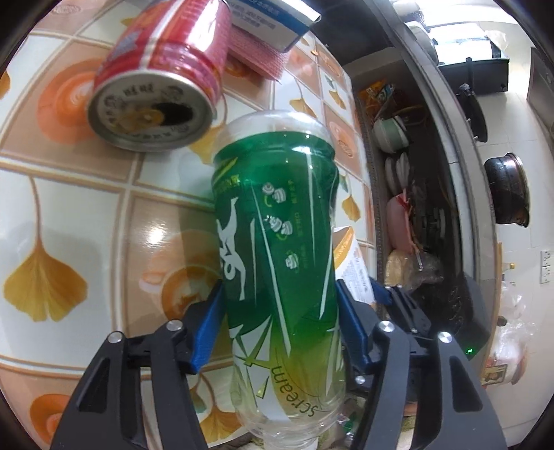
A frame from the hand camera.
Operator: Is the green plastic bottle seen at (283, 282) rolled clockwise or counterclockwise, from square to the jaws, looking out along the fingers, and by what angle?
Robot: 6° counterclockwise.
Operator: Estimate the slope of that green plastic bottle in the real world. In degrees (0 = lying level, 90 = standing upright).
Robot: 0°.
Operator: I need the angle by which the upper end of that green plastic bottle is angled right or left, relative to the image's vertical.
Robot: 5° left.
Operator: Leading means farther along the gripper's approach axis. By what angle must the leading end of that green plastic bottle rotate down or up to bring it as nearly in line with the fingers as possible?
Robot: Turn it 71° down.
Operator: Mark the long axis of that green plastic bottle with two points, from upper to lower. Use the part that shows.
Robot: (267, 111) and (296, 449)
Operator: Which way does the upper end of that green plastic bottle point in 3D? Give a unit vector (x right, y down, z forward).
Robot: (-0.09, -0.99, 0.11)
